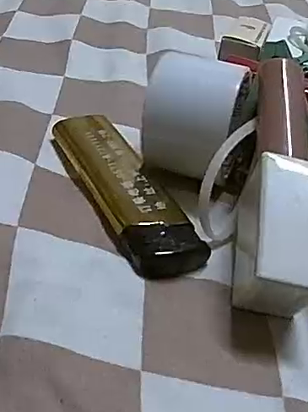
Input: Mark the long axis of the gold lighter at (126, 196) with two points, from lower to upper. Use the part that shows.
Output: (181, 281) and (69, 113)
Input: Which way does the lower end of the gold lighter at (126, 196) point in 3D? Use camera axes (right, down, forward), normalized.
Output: (0.43, 0.64, -0.64)
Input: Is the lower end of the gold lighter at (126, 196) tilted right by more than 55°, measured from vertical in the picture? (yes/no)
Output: no
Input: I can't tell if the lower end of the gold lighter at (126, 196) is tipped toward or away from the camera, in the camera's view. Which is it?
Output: toward
